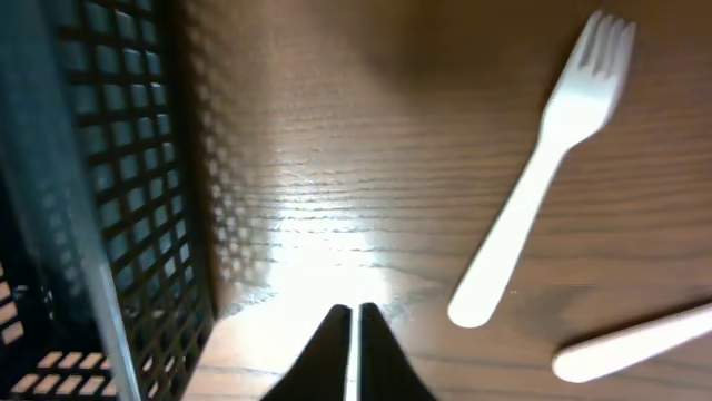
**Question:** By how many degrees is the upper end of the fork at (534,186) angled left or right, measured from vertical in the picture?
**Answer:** right by 28°

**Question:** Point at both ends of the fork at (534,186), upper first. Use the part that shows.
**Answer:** (625,16) and (459,325)

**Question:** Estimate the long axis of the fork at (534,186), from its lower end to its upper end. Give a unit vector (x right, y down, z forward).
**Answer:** [0.33, -0.89, -0.32]

